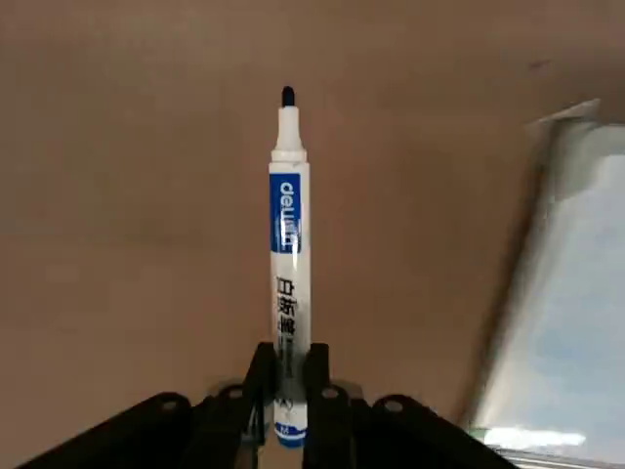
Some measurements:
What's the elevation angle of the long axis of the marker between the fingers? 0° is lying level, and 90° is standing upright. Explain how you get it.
Ends: upper 289,86; lower 292,447
Axis, lower to upper (right, down, forward): x=0.00, y=-0.99, z=-0.13
Up: x=-0.12, y=0.40, z=-0.91
Result: 17 deg
